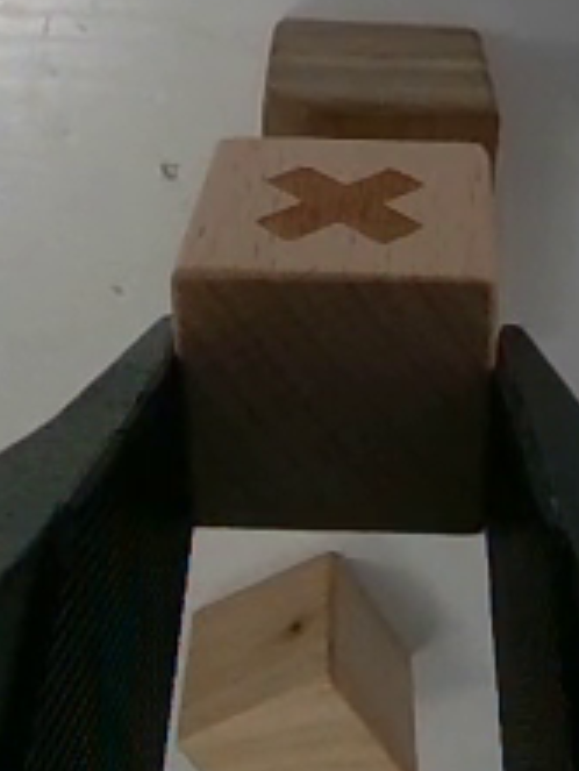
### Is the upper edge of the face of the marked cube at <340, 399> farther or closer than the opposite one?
Closer

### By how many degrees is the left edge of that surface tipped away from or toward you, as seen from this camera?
Away by 4 degrees

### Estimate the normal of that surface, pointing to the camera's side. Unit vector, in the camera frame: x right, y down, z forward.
(-0.09, 0.51, -0.86)

